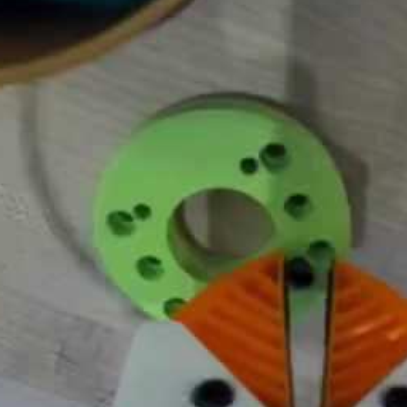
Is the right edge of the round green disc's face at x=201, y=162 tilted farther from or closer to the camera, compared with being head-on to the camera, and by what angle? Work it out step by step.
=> Normal (right, down, forward): (-0.15, 0.38, -0.91)
Result: 9° closer to the camera
